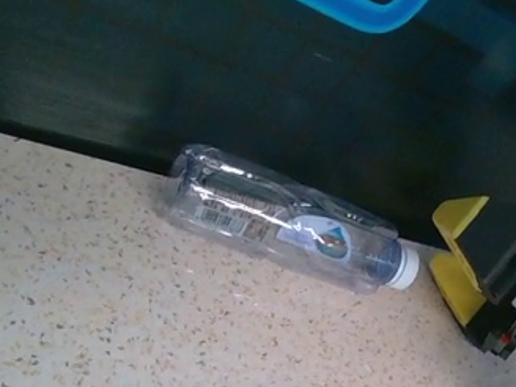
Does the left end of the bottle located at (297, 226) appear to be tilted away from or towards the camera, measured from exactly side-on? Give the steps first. Ends: left (171, 171); right (414, 278)
Axis, right to left (right, down, forward): x=-0.84, y=-0.37, z=-0.40
Result: towards
